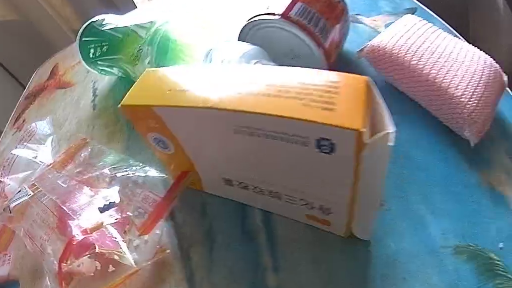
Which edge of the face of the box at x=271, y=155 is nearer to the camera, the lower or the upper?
the upper edge
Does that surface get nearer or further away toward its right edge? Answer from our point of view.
nearer
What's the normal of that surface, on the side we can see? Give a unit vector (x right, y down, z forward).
x=-0.36, y=0.71, z=-0.61
